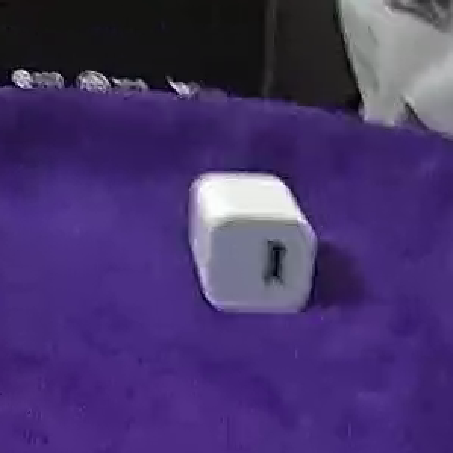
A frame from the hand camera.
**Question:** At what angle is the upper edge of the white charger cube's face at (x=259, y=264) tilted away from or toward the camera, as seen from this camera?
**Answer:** toward by 24°

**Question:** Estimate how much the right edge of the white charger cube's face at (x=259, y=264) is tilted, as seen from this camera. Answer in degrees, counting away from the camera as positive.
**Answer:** 10

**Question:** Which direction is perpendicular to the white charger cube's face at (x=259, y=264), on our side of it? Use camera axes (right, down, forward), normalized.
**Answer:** (0.13, 0.36, -0.92)

